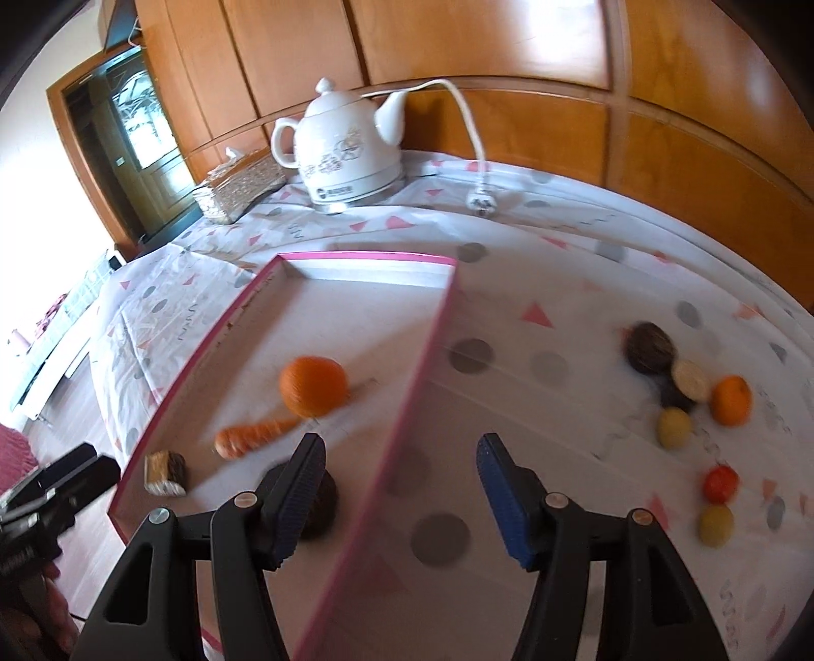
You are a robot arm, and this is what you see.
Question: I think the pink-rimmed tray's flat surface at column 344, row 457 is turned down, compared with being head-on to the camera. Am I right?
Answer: no

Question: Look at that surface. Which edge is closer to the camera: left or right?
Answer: right

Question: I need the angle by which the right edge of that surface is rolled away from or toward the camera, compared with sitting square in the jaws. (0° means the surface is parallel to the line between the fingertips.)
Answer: 11 degrees toward

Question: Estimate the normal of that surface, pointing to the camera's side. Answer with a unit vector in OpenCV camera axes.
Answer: x=-0.17, y=-0.66, z=-0.73

